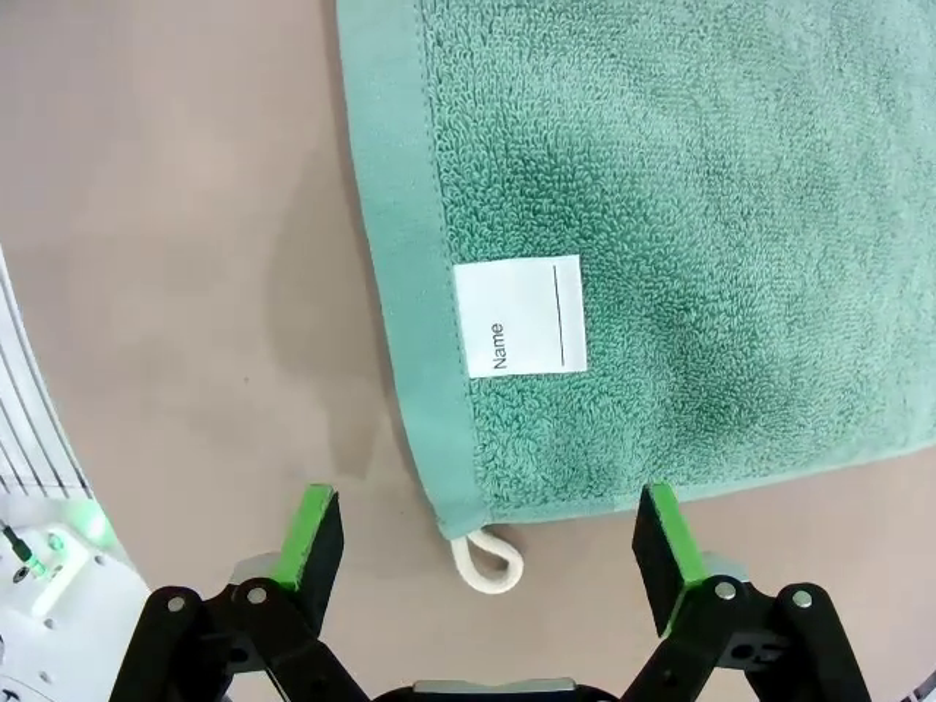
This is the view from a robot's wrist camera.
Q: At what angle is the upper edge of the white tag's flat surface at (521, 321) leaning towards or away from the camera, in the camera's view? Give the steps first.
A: Normal (right, down, forward): (-0.03, 0.41, -0.91)
Result: 21 degrees towards
